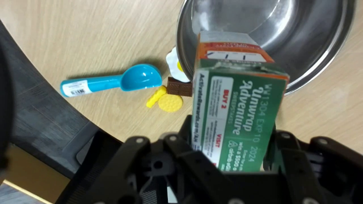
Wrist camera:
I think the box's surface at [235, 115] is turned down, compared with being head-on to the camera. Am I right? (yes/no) yes
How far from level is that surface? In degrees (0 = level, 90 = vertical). 12°
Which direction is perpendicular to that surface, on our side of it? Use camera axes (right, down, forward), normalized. [-0.03, 0.48, -0.88]
